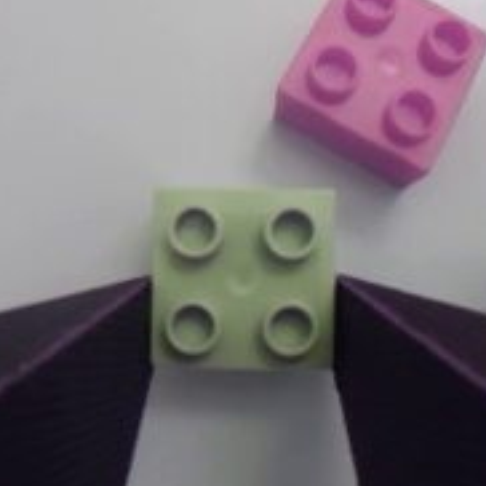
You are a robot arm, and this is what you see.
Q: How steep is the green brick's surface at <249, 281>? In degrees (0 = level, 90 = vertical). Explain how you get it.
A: Normal (right, down, forward): (0.00, 0.01, -1.00)
Up: (-0.02, -0.05, -1.00)
Result: 4°.
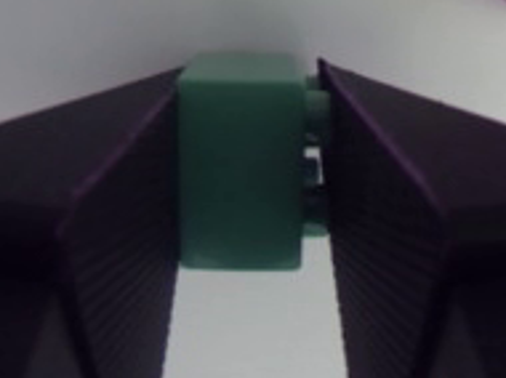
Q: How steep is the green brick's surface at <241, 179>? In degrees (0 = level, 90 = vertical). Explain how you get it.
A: Normal (right, down, forward): (-0.03, 0.42, -0.91)
Up: (-0.04, 0.35, -0.94)
Result: 5°.
